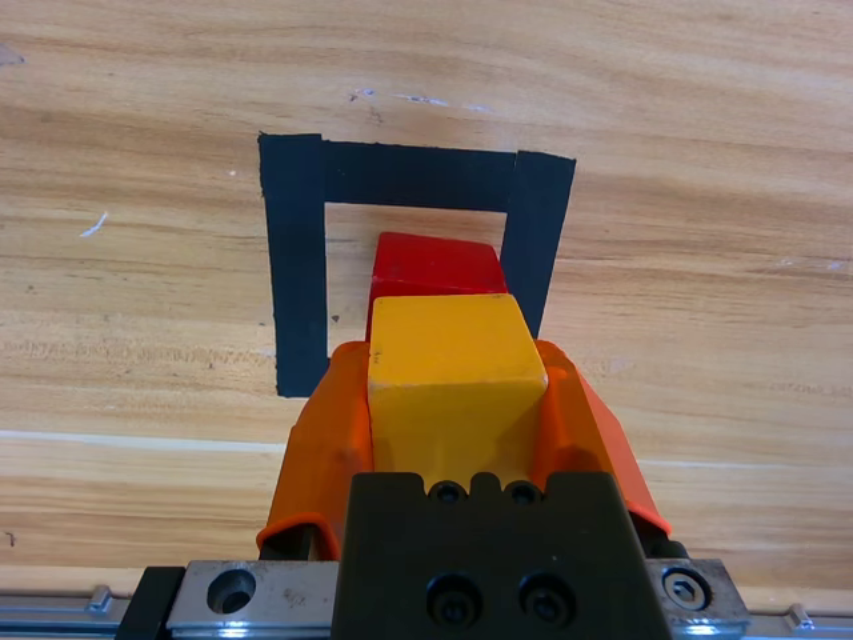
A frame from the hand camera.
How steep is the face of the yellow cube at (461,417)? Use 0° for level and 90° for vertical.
1 deg
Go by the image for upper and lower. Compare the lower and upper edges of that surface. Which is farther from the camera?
lower
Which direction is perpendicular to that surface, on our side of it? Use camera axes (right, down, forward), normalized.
x=0.03, y=0.50, z=-0.87
